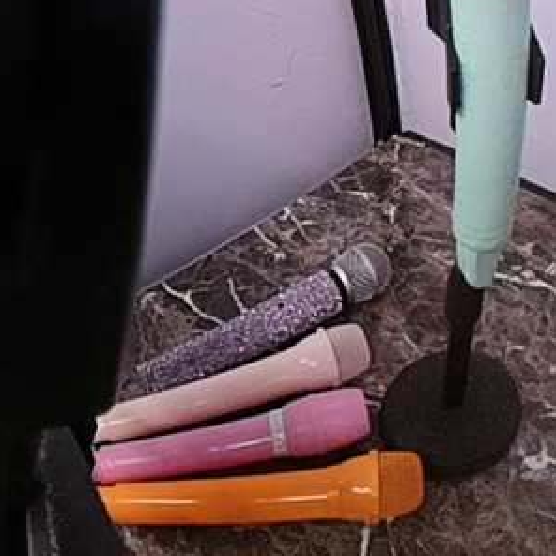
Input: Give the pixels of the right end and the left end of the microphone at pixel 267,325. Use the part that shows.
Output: 389,259 and 141,383
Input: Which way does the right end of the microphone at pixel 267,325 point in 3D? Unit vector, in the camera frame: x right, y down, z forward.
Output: x=0.88, y=-0.42, z=0.23
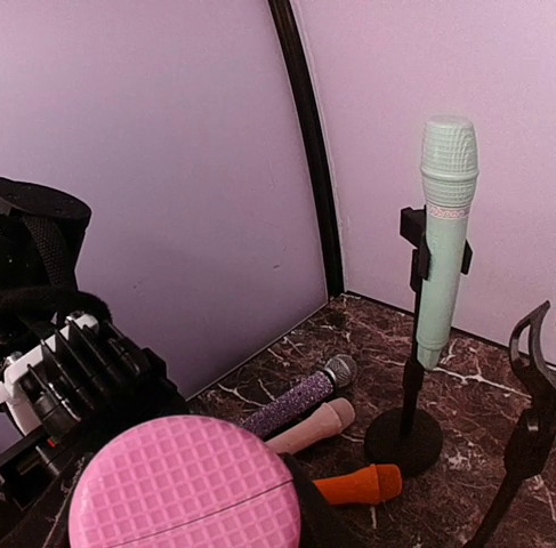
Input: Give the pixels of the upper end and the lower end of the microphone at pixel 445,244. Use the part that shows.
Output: 447,116 and 426,369
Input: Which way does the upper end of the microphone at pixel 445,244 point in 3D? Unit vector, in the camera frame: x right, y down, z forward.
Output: x=-0.13, y=-0.82, z=-0.55
